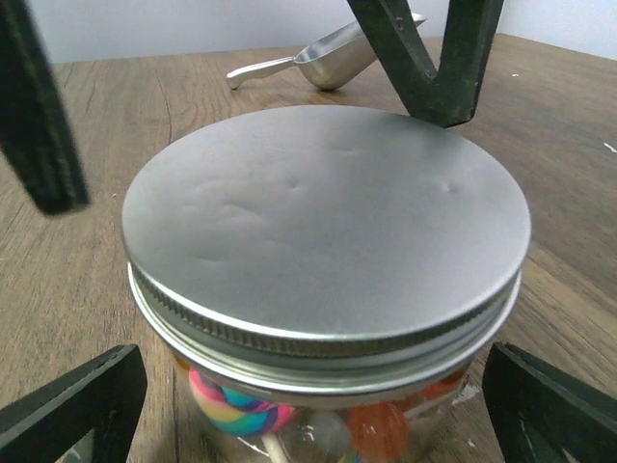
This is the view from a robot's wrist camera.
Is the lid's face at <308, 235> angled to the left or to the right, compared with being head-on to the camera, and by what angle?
1° right
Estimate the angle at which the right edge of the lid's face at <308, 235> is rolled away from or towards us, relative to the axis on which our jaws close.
1° away
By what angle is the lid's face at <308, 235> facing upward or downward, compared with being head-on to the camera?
46° up
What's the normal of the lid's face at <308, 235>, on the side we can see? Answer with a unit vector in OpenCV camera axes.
[0.01, -0.72, -0.69]
